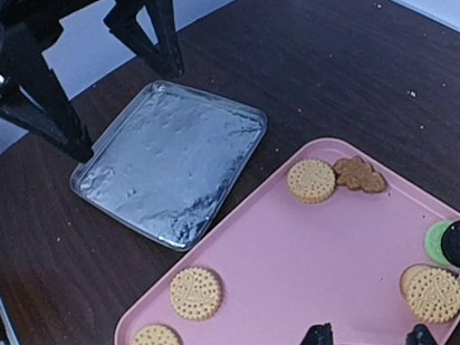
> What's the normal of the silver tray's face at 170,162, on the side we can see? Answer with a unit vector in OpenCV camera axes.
(-0.20, -0.57, -0.80)
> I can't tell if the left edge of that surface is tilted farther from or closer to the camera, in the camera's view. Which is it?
farther
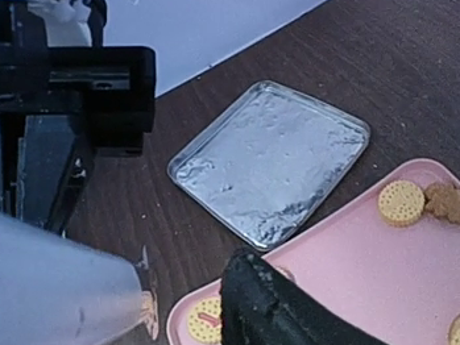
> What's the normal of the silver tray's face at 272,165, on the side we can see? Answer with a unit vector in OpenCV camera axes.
(-0.26, -0.60, -0.76)
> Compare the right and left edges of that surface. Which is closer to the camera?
right
